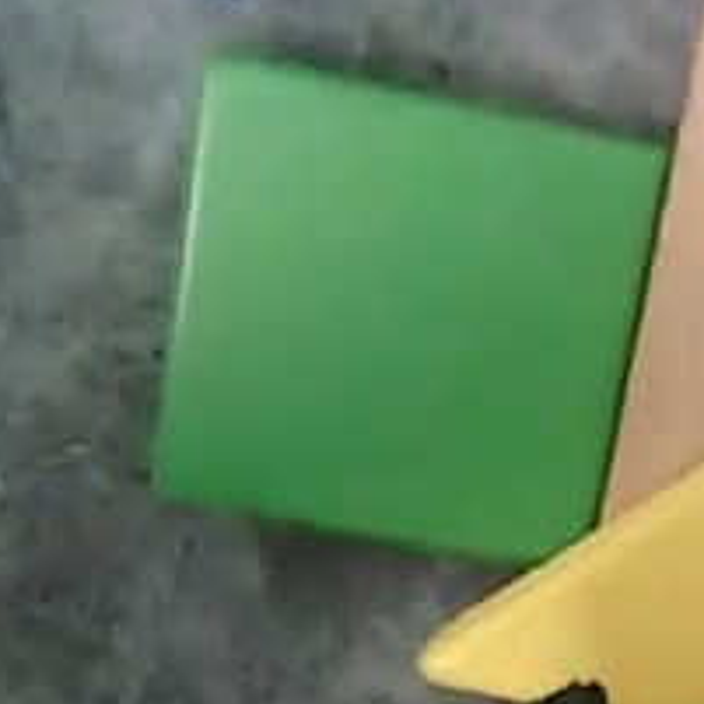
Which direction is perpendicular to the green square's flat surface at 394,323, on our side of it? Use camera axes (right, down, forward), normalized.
(-0.23, 0.19, -0.95)
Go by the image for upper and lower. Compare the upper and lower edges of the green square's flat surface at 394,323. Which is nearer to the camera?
Upper.
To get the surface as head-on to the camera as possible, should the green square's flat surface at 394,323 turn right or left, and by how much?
Turn it 12 degrees right.
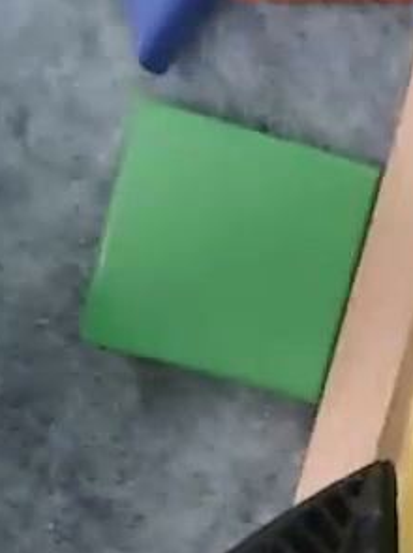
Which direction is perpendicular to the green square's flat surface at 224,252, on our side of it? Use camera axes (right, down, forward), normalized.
(-0.26, 0.04, -0.97)
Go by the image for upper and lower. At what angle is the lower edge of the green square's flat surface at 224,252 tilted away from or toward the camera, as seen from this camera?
1 degree away.
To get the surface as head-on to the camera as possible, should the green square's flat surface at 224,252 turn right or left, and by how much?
Turn it 14 degrees right.
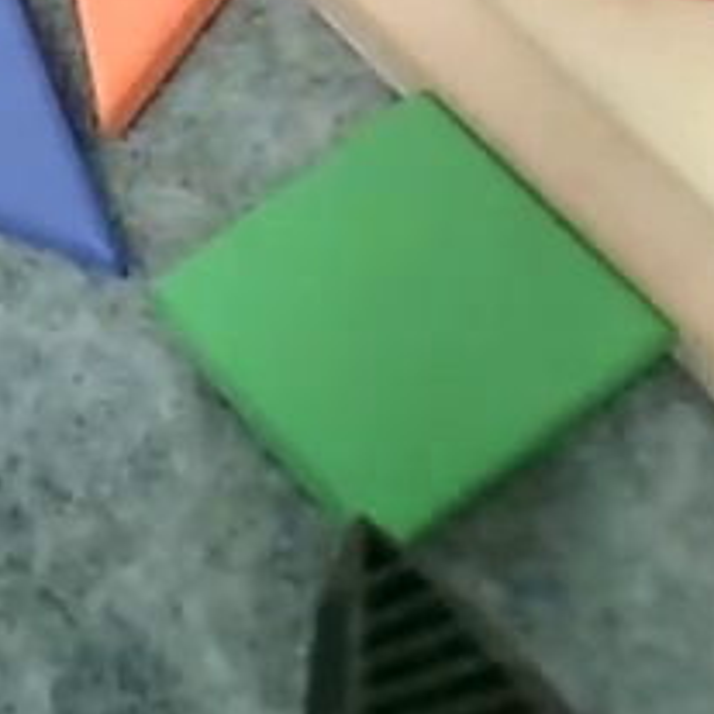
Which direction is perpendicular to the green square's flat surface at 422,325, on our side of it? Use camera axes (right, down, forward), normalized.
(0.08, -0.34, -0.94)
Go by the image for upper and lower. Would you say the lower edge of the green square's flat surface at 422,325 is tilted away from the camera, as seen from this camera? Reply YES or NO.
NO
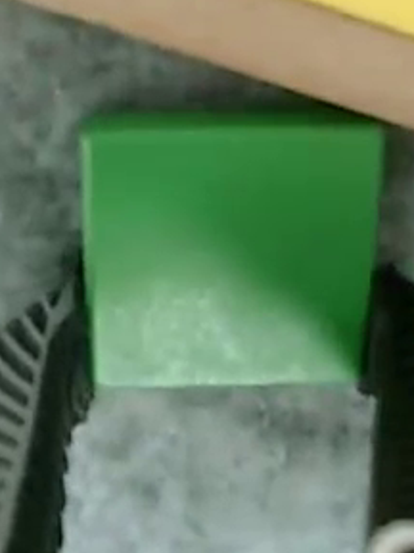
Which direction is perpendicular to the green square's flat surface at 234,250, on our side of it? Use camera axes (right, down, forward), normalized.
(0.04, 0.49, -0.87)
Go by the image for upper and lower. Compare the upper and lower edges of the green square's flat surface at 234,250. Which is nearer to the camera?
Upper.
